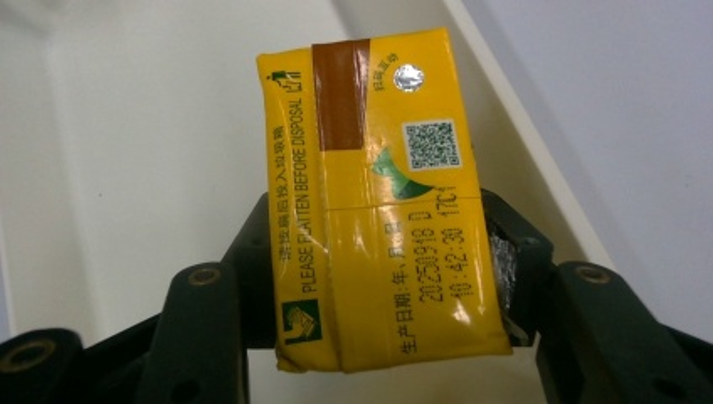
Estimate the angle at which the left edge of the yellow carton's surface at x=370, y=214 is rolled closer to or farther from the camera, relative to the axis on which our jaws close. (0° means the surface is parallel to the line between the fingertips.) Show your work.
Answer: Normal (right, down, forward): x=-0.04, y=-0.19, z=-0.98
Line between the fingertips: x=1.00, y=0.01, z=0.01
Result: Farther from the camera by 3 degrees.
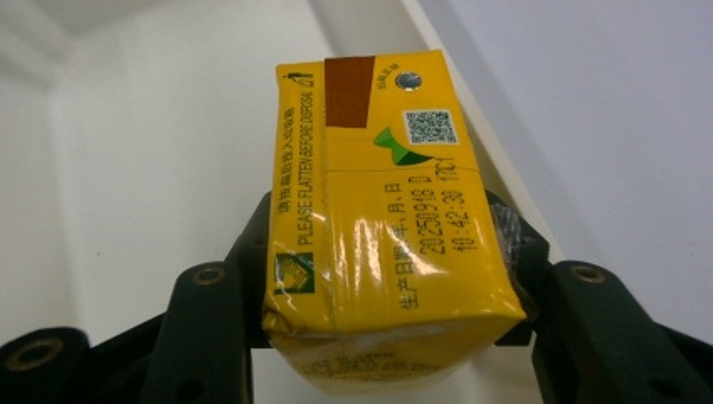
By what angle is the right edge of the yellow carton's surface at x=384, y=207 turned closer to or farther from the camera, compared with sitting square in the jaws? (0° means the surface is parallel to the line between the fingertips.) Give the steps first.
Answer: Normal (right, down, forward): x=-0.06, y=-0.46, z=-0.88
Line between the fingertips: x=1.00, y=0.01, z=0.01
Result: Closer to the camera by 4 degrees.
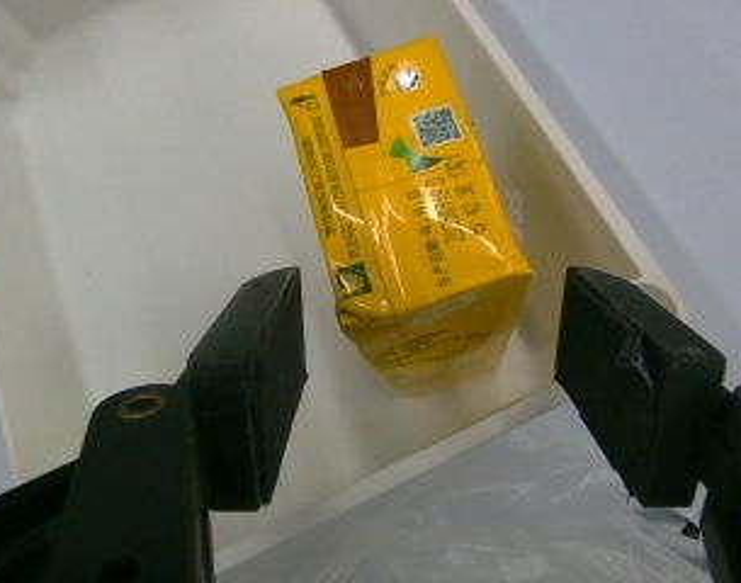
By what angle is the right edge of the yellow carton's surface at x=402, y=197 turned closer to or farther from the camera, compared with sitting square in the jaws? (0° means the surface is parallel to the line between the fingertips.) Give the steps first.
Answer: Normal (right, down, forward): x=-0.19, y=-0.28, z=-0.94
Line between the fingertips: x=1.00, y=0.01, z=-0.05
Result: Closer to the camera by 8 degrees.
